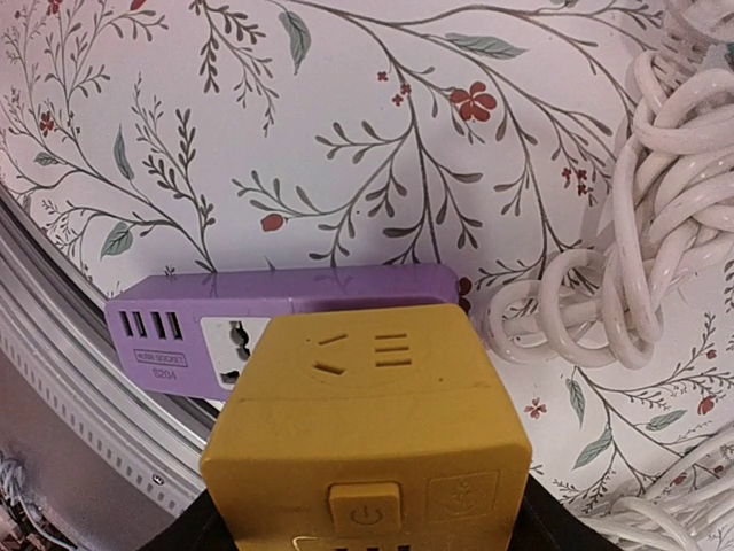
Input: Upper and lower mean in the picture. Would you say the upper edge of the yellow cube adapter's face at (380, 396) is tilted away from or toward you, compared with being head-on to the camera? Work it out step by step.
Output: Normal (right, down, forward): [-0.08, -0.93, -0.36]
Result: away
